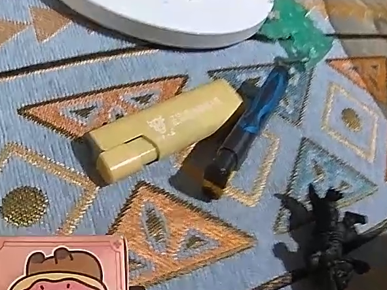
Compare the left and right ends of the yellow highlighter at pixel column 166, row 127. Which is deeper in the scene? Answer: Right.
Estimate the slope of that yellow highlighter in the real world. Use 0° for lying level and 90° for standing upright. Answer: 0 deg.
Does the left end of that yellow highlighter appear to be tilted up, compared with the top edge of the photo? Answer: No.
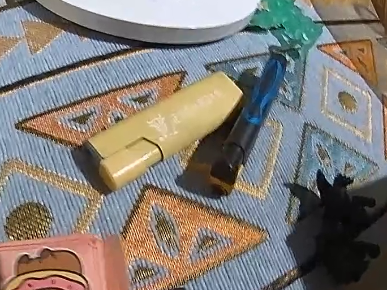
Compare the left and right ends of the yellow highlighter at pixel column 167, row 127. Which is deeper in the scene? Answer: Right.
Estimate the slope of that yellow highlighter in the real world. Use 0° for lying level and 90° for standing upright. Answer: 0 deg.
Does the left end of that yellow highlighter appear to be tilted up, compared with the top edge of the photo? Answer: No.
